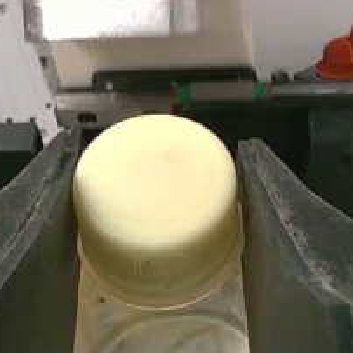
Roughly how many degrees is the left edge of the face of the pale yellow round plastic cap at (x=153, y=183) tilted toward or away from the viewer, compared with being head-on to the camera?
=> 0 degrees
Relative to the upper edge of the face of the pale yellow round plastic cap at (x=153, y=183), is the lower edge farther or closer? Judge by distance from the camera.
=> Closer
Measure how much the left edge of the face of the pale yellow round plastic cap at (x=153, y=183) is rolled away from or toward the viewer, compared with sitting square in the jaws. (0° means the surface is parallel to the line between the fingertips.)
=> 1 degree toward the viewer
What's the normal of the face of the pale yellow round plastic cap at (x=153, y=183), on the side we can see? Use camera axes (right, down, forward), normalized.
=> x=0.02, y=-0.54, z=-0.84
